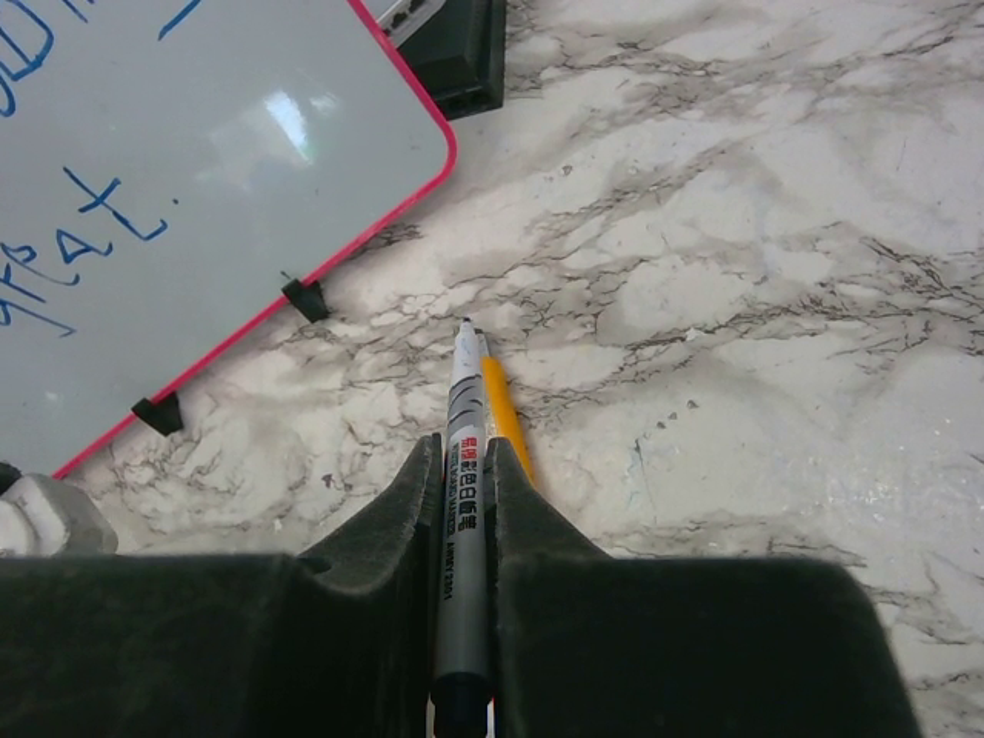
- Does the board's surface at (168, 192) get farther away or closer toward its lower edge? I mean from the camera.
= Farther away.
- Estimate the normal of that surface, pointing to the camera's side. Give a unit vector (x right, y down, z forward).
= [0.24, 0.61, -0.75]
